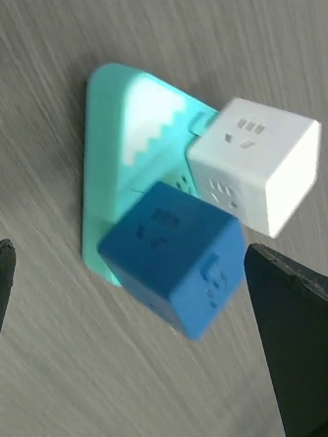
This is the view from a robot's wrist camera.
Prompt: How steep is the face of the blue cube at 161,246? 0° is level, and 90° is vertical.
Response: 76 degrees

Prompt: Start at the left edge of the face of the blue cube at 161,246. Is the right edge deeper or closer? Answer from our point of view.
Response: closer

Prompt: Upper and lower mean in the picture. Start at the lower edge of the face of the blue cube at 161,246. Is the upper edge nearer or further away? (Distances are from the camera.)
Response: further away

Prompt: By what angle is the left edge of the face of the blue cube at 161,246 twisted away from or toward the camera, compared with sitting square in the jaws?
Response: away by 19 degrees

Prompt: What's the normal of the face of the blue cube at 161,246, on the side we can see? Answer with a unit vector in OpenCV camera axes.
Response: [-0.27, -0.54, -0.80]

